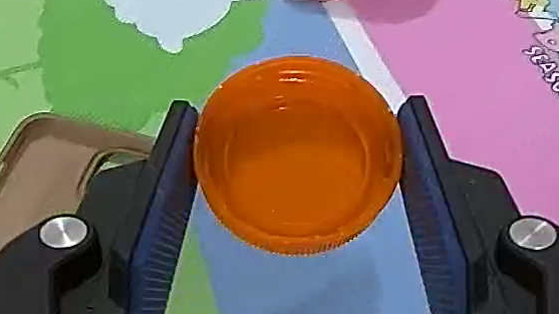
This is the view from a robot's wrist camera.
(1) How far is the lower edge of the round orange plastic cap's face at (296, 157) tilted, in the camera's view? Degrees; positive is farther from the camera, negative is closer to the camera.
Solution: -3
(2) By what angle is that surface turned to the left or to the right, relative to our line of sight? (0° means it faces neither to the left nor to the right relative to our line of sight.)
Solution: 1° to the left
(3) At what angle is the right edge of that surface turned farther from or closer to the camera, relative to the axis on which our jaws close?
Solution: 2° closer to the camera
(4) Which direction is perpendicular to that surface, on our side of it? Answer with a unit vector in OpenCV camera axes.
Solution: (-0.04, -0.05, -1.00)
